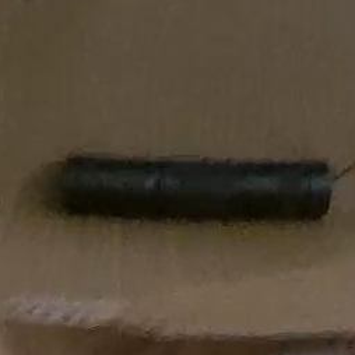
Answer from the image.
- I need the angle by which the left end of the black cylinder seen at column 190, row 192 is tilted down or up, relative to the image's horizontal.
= 1 deg up
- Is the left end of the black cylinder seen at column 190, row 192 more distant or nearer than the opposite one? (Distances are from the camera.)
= nearer
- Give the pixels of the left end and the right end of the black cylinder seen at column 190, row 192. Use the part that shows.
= column 44, row 185 and column 337, row 191
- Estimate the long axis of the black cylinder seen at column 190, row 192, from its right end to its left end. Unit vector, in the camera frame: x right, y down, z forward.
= [-0.99, -0.04, -0.13]
